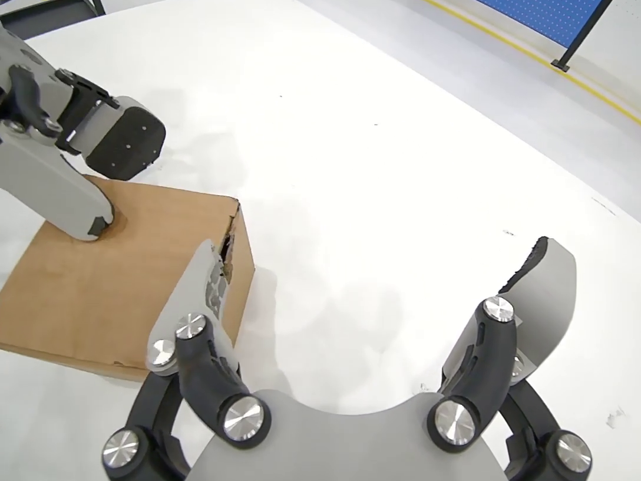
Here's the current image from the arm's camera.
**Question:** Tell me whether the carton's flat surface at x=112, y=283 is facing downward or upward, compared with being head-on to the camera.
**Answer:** Up.

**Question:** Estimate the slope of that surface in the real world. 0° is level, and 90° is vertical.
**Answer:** 9°.

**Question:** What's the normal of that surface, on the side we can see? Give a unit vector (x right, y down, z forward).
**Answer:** x=0.04, y=-0.36, z=-0.93

